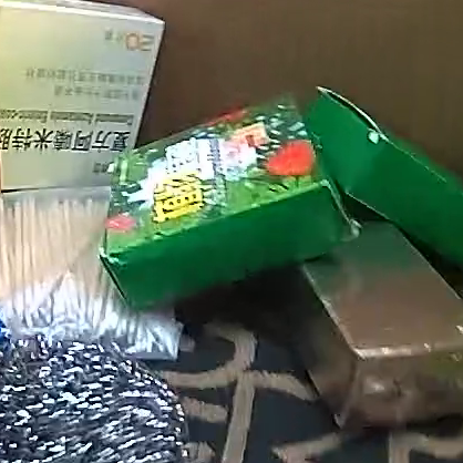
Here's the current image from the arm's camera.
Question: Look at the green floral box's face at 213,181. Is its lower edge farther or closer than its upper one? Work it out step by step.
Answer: Normal (right, down, forward): (-0.32, -0.79, -0.52)
Result: closer

